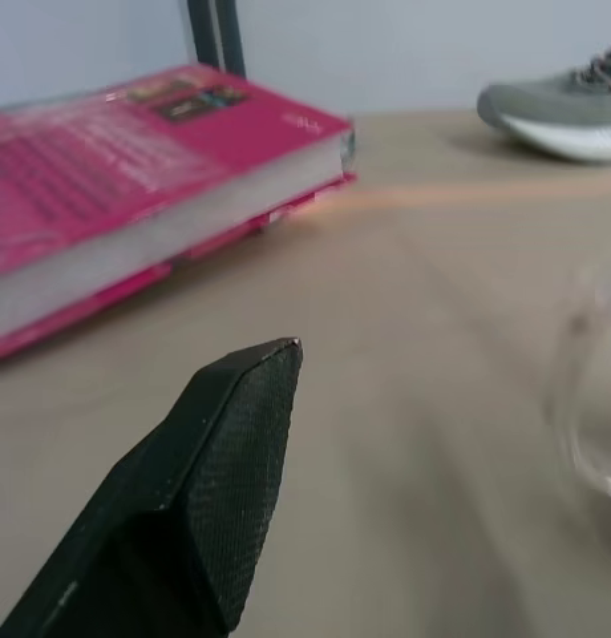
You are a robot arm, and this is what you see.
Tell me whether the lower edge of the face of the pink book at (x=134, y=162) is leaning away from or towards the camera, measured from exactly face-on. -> towards the camera
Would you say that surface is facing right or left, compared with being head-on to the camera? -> left
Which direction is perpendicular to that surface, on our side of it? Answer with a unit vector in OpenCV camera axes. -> x=-0.17, y=-0.73, z=-0.66
